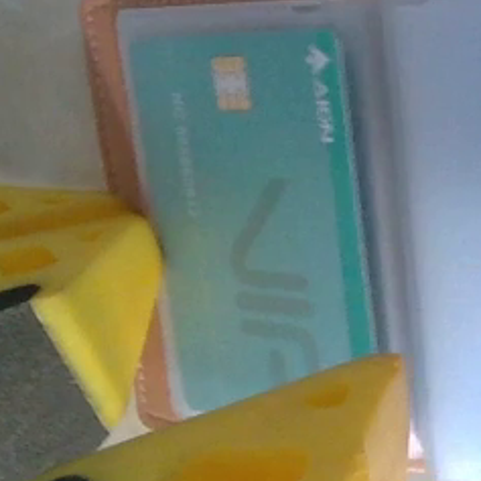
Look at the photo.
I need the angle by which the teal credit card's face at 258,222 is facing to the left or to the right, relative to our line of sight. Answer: Left by 38 degrees
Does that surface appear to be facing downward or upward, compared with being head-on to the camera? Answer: Down
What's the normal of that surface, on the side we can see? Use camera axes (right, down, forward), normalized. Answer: [-0.61, 0.26, -0.75]
